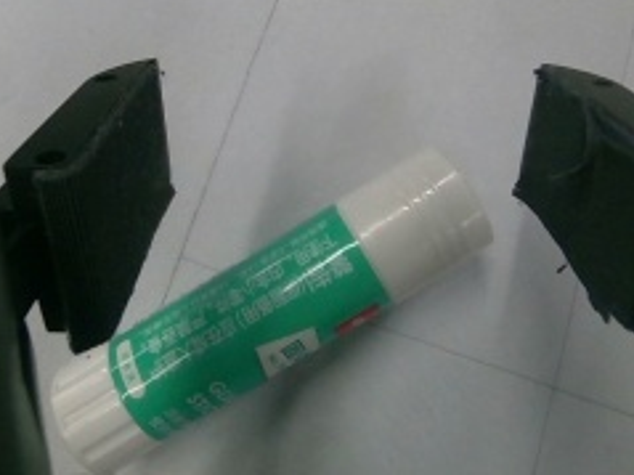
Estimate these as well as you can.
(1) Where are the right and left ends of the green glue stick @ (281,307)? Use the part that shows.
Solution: (471,190) and (64,439)
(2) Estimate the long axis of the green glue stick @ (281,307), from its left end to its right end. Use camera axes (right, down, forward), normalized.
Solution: [0.85, -0.52, -0.02]
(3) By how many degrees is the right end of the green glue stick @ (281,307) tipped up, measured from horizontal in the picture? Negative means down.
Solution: 32
